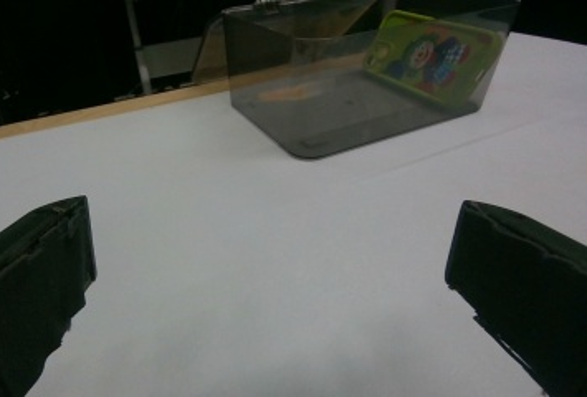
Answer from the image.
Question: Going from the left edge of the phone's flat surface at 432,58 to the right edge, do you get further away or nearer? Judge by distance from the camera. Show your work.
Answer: Normal (right, down, forward): x=0.52, y=0.52, z=-0.68
Result: Further away

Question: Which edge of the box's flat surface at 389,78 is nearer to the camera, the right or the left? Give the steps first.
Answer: Normal (right, down, forward): x=0.51, y=0.53, z=-0.68
Result: The left edge

